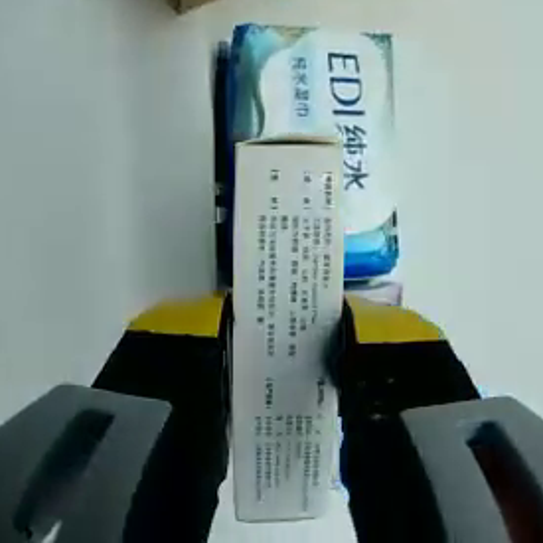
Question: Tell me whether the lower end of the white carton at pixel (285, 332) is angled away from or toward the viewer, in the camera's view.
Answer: Away from the viewer.

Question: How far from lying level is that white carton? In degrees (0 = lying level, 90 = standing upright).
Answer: 2 degrees.

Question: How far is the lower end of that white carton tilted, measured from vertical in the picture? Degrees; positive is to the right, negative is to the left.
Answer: -1

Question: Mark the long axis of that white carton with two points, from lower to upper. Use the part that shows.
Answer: (283, 522) and (288, 137)

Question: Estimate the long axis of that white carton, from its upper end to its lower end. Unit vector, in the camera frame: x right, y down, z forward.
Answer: [-0.01, 0.99, 0.15]

